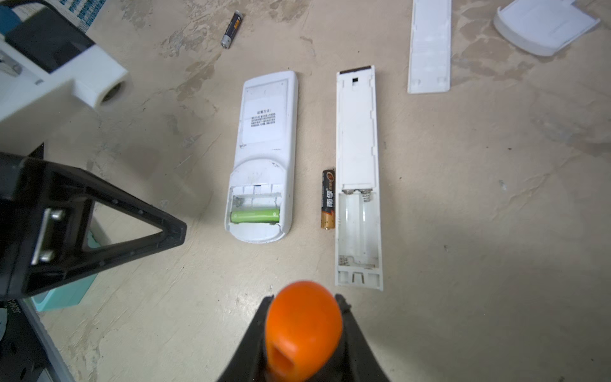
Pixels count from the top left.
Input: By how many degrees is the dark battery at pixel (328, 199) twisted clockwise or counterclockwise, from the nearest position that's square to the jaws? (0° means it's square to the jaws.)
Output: 5° clockwise
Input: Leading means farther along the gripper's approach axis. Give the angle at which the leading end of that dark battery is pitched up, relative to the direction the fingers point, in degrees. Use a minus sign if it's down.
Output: 49
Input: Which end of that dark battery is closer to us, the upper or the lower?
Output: lower
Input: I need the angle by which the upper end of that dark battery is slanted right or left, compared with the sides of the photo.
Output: 1° right
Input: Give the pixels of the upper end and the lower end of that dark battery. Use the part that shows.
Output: (329, 168) and (327, 229)
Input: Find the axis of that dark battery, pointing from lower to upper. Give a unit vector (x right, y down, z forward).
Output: [0.05, -0.97, 0.23]
